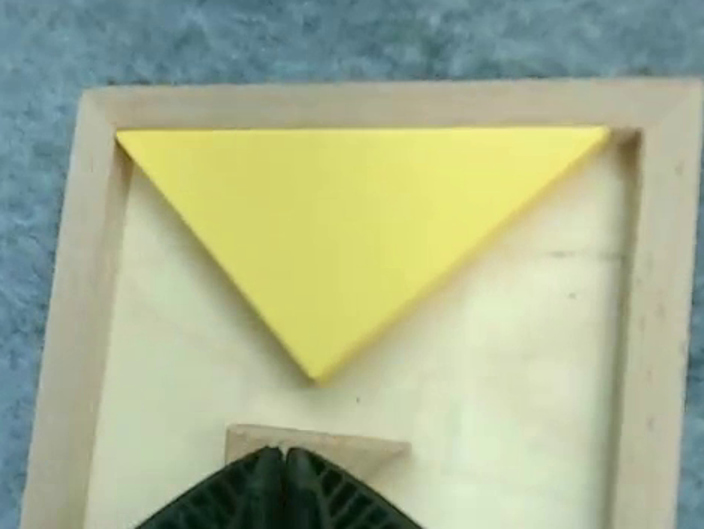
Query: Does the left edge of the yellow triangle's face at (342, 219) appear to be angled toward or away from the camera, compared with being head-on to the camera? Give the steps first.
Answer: Normal (right, down, forward): x=-0.20, y=-0.22, z=-0.95
Result: Away.
